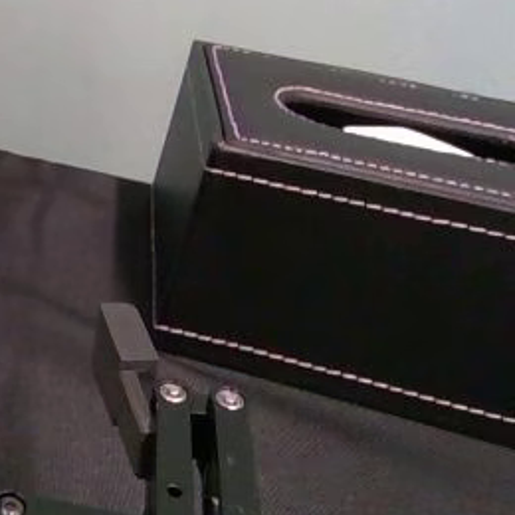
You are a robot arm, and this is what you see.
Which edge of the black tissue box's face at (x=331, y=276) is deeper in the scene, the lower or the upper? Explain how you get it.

Normal (right, down, forward): (0.10, 0.54, -0.83)
Result: The lower edge

